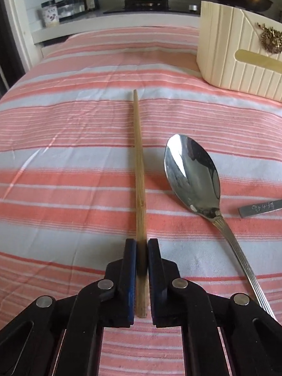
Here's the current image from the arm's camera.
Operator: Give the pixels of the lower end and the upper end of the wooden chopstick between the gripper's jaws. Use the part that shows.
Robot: x=143, y=317 and x=136, y=90
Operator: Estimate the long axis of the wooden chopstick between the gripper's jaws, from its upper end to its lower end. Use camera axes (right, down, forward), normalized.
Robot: x=0.03, y=0.82, z=-0.57
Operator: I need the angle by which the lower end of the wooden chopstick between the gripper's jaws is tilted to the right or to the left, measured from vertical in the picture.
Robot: 2 deg to the right
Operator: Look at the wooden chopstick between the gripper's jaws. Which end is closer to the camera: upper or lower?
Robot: the lower end
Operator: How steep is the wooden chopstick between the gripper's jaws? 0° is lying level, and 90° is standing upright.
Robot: 2 deg
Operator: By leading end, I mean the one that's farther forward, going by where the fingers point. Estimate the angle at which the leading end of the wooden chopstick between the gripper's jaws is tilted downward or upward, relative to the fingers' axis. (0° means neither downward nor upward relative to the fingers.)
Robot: 42 deg upward
